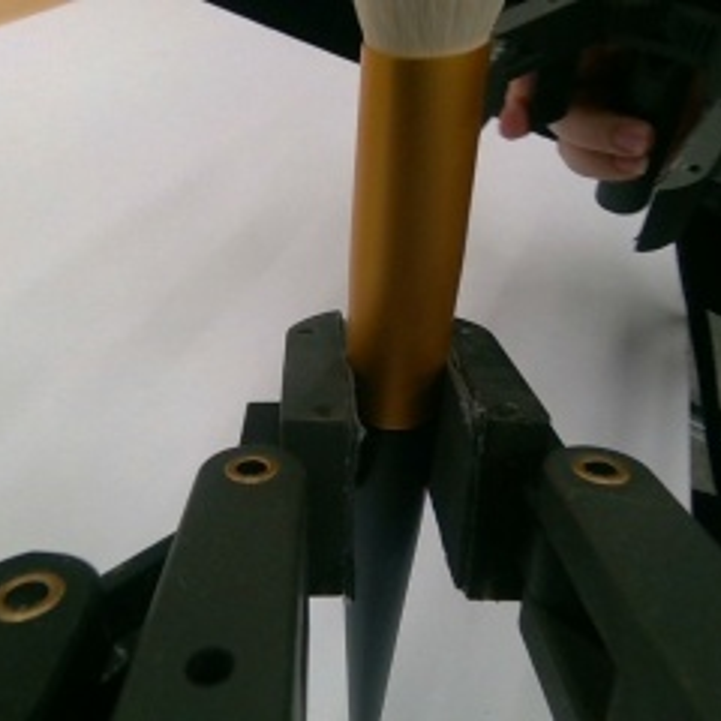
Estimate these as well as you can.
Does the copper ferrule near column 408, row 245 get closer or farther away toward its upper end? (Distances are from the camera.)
Closer
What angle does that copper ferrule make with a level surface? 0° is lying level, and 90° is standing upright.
68 degrees
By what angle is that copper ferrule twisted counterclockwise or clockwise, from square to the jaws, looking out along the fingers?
3 degrees CW
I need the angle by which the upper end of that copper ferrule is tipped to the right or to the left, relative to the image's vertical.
6 degrees right
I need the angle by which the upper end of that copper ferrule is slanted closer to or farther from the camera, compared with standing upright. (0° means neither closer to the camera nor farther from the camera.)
16 degrees farther
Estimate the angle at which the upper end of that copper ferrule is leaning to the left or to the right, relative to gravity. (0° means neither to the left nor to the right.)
16 degrees left
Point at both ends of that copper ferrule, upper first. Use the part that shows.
column 430, row 43 and column 388, row 427
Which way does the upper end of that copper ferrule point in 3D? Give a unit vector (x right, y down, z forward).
(0.07, -0.89, -0.45)
